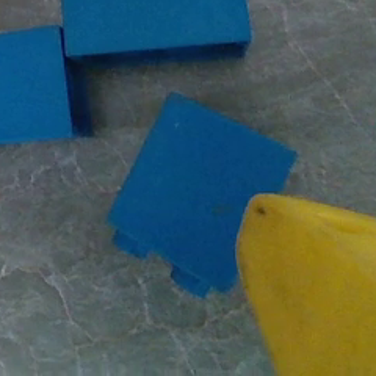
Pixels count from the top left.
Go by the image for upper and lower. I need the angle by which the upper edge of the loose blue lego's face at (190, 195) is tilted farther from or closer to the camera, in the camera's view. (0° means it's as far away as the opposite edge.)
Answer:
4 deg closer to the camera
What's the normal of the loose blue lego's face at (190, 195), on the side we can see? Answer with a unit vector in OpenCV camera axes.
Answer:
[-0.03, 0.06, -1.00]
